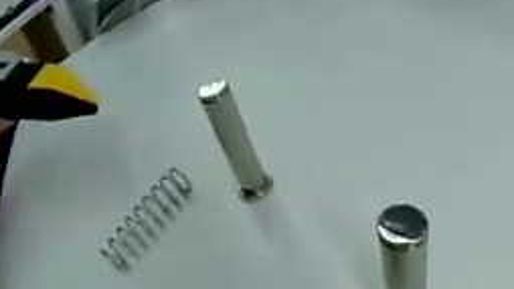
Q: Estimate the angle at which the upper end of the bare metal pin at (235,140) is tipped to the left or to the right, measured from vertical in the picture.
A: 23 degrees left.
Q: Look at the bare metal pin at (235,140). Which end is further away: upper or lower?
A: Lower.
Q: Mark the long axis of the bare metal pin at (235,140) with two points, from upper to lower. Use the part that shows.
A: (211,82) and (259,198)
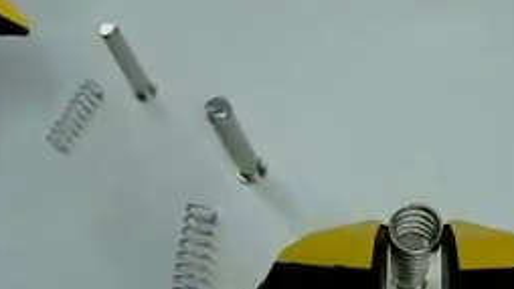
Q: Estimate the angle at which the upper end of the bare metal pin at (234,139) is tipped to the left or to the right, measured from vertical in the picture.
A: 28 degrees left.
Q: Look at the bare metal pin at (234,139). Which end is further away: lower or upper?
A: Lower.
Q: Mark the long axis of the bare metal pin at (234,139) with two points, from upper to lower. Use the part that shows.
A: (212,98) and (256,180)
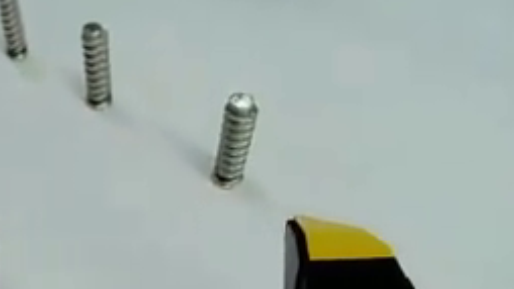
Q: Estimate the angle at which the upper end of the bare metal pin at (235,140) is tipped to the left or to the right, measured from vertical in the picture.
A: 12 degrees right.
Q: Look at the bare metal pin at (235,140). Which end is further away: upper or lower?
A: Lower.
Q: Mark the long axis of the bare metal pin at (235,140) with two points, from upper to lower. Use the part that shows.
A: (244,93) and (224,187)
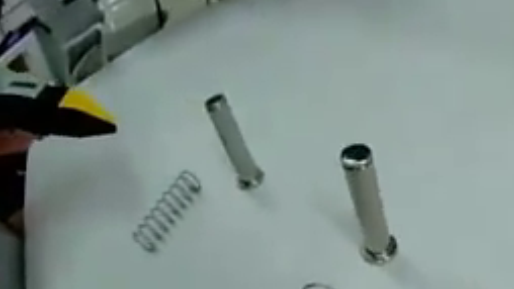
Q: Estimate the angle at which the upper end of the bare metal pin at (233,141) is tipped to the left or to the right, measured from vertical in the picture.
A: 25 degrees left.
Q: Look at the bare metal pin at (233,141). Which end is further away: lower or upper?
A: Lower.
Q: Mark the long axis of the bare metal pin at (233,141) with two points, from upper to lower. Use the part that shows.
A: (213,96) and (255,187)
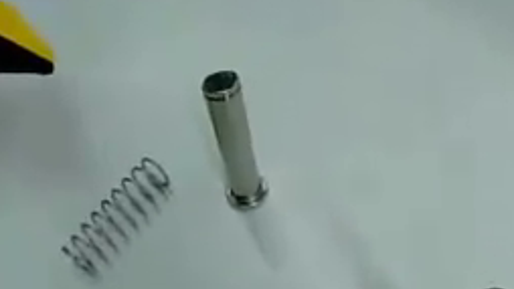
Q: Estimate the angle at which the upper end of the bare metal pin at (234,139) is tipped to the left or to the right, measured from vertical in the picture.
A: 13 degrees left.
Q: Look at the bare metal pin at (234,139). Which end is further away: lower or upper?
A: Lower.
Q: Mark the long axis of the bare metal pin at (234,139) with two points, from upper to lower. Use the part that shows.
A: (218,71) and (251,208)
